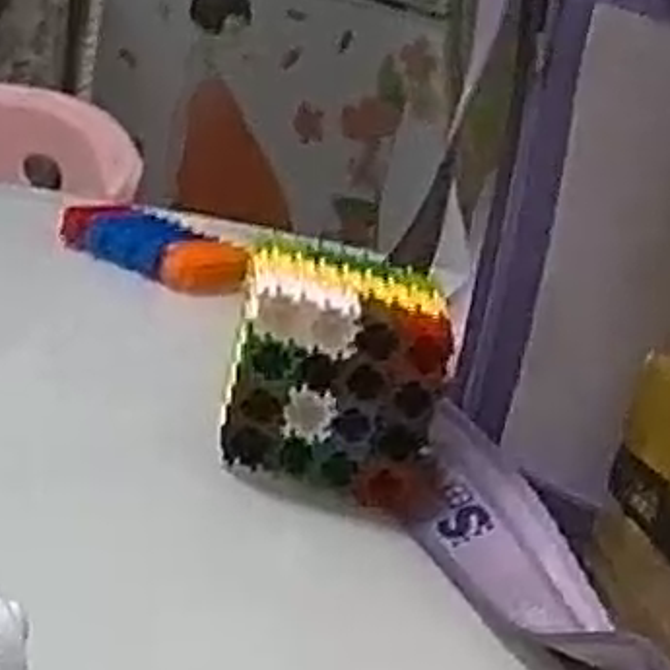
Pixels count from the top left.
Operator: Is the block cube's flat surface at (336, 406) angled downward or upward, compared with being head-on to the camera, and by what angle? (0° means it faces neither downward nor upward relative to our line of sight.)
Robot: Downward by 31 degrees.
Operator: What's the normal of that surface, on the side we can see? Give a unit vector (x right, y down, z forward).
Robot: [0.03, 0.48, -0.88]
